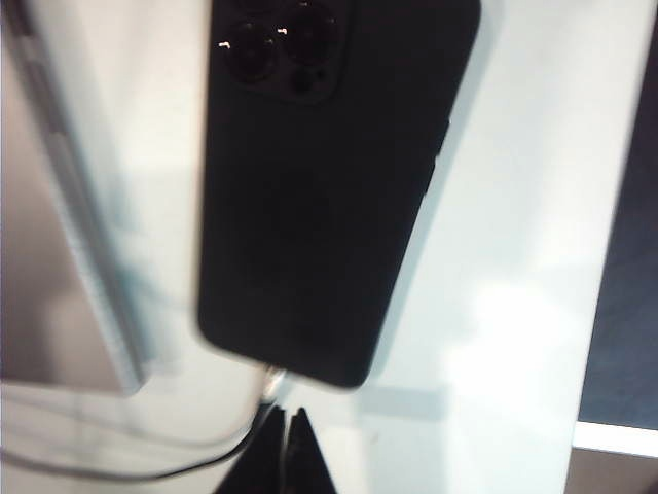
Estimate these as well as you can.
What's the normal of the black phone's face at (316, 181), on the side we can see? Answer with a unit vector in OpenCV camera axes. [-0.24, 0.46, -0.85]
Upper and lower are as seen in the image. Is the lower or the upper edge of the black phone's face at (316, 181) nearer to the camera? The upper edge.
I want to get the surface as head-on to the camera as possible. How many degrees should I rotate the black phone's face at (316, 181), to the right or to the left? Turn it 16° to the right.
